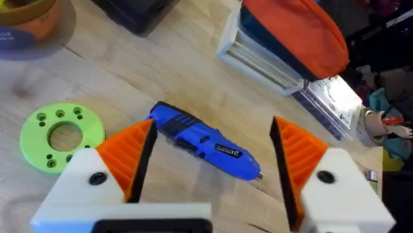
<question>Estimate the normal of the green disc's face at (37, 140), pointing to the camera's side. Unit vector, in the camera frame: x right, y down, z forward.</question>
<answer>x=0.46, y=-0.25, z=-0.85</answer>
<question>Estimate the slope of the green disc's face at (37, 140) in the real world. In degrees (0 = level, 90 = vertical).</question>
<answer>0°</answer>
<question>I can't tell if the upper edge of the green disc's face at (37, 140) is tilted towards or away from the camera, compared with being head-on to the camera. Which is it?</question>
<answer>Away from the camera</answer>
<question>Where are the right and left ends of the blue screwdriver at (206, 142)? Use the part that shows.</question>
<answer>(261, 177) and (152, 108)</answer>
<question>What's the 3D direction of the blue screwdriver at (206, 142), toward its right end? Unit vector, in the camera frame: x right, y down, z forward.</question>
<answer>x=0.82, y=0.54, z=0.21</answer>
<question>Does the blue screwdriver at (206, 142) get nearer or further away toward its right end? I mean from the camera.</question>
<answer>Further away</answer>
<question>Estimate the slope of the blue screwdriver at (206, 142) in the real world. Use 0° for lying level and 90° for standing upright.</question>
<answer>4°</answer>
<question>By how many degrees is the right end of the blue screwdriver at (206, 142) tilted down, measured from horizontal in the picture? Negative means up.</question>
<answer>32</answer>
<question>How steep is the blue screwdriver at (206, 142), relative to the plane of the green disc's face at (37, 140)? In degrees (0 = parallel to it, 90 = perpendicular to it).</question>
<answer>3°</answer>
